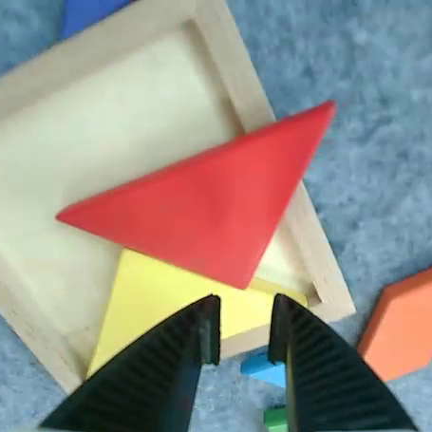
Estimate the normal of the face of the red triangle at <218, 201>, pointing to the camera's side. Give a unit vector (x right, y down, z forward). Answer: (-0.07, 0.43, -0.90)
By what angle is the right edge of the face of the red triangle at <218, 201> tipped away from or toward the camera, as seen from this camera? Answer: toward by 4 degrees
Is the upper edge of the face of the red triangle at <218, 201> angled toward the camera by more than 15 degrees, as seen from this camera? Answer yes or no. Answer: yes
